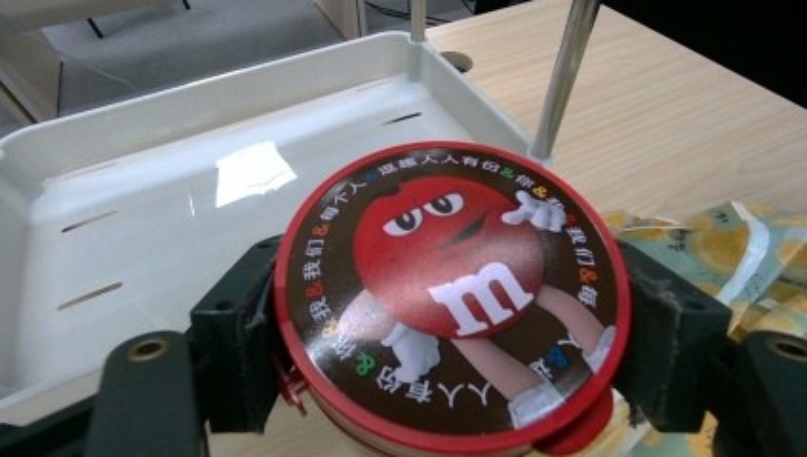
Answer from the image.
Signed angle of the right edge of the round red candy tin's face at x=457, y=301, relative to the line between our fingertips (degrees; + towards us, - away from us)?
0
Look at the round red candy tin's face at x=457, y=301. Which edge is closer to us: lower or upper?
the lower edge
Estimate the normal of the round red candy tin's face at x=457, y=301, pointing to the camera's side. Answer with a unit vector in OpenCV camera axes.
x=0.00, y=-0.59, z=-0.81
